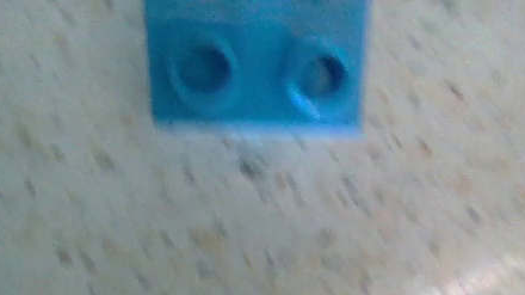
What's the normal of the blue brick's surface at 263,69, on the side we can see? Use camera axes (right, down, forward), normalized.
[0.06, 0.19, -0.98]
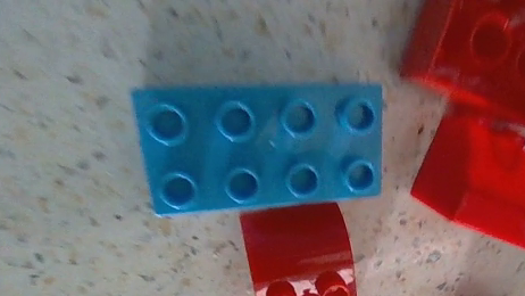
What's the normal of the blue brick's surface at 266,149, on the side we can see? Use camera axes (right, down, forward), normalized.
[0.09, 0.10, -0.99]
